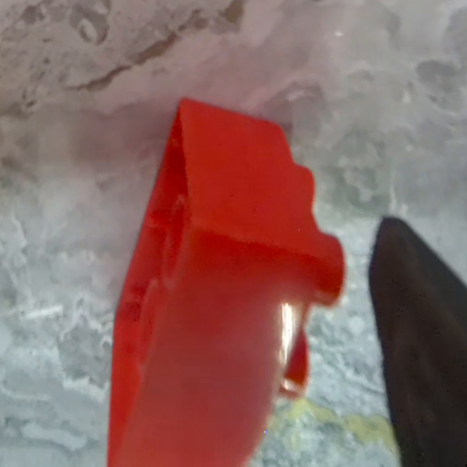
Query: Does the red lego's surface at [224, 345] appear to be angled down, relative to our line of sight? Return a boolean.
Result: true
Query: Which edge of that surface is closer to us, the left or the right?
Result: left
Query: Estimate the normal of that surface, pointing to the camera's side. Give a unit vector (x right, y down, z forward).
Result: (0.12, 0.66, -0.75)
